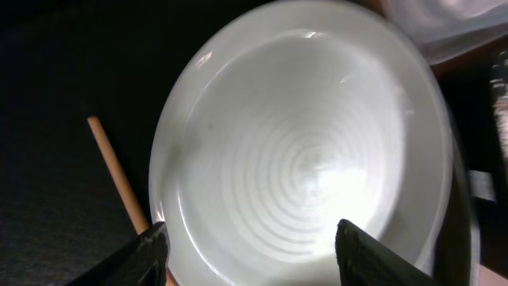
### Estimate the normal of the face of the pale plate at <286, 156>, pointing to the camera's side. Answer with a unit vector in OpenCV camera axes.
[0.33, 0.05, -0.94]

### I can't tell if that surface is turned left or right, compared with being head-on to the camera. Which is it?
Right

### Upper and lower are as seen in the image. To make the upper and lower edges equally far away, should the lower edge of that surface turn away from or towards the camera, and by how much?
Turn it 7 degrees towards the camera

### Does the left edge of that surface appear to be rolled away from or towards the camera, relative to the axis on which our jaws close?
Towards

